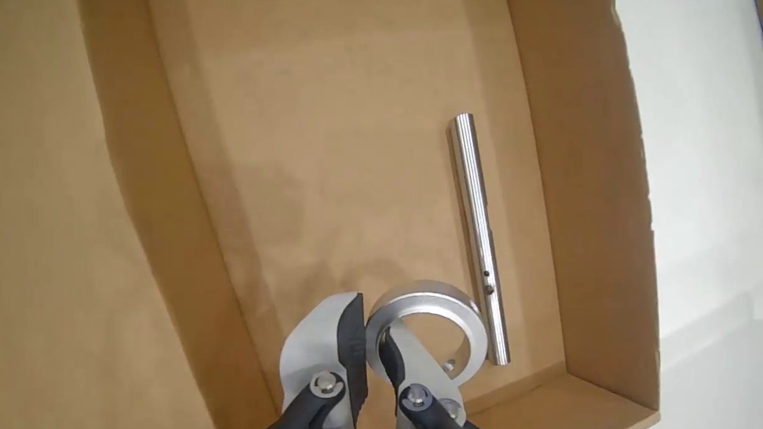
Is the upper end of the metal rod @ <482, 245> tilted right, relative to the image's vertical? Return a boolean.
False
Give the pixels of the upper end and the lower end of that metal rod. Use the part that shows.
<458, 114> and <501, 365>
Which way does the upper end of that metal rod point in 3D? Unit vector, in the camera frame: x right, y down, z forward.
(-0.24, -0.96, 0.12)
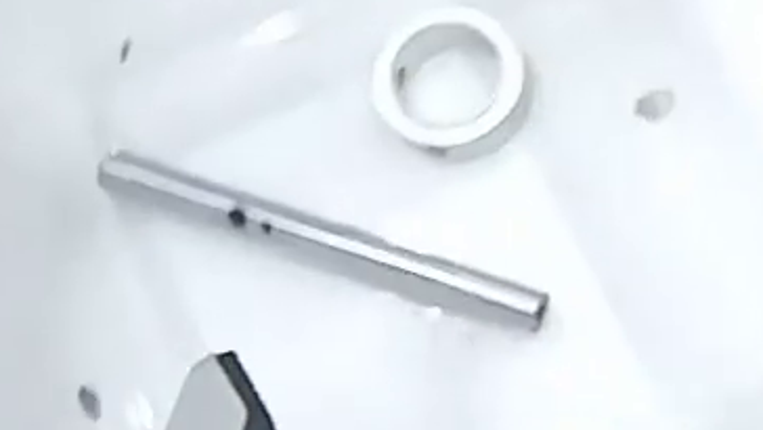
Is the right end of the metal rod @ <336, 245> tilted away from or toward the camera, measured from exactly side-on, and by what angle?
Toward by 25°
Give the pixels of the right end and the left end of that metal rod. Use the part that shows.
<542, 319> and <101, 161>
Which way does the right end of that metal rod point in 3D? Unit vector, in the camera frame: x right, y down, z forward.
(0.86, 0.33, -0.39)
